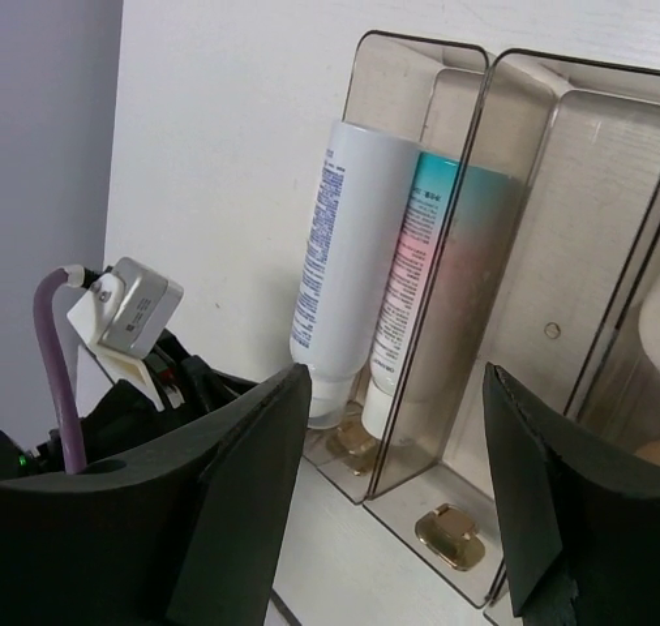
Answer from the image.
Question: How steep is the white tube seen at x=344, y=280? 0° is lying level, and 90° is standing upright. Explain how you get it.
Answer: Ends: lower x=317, y=428; upper x=372, y=129
Axis, upper to lower (right, down, forward): [-0.16, 0.90, 0.40]
Up: [-0.75, 0.11, -0.65]
Result: 2°

